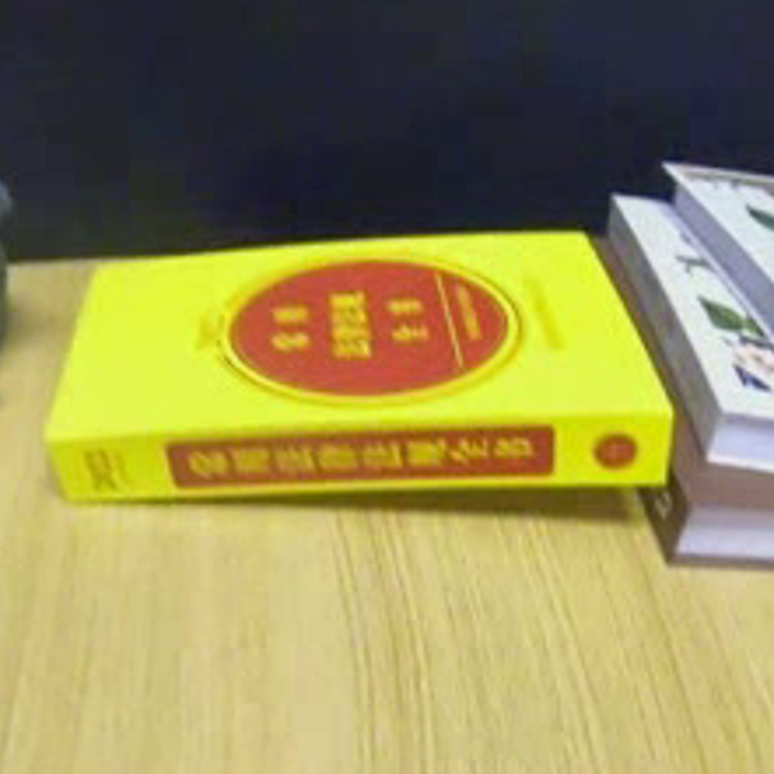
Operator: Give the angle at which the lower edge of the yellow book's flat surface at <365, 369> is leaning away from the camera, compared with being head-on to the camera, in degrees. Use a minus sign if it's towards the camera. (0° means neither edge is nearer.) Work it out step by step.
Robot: Normal (right, down, forward): x=-0.06, y=-0.82, z=-0.57
Result: -56
